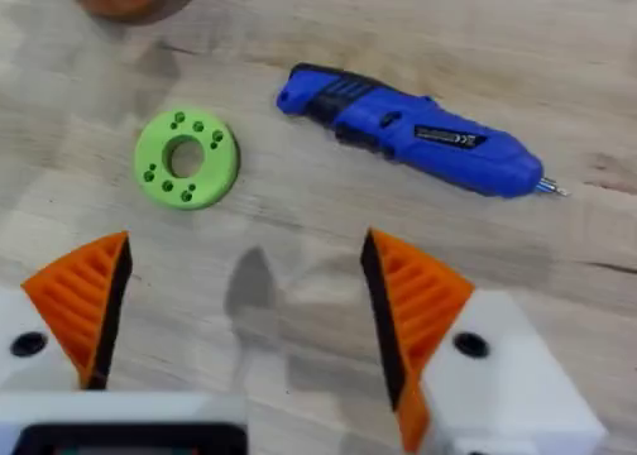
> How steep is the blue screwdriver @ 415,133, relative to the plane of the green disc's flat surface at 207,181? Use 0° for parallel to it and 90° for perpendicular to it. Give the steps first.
Ends: right 567,196; left 284,79
Axis, left to right (right, down, forward): [0.89, 0.44, -0.08]
Other normal: [-0.01, -0.07, -1.00]
Result: 3°
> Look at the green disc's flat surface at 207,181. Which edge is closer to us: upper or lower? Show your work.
Normal (right, down, forward): [-0.01, -0.07, -1.00]
Result: Lower
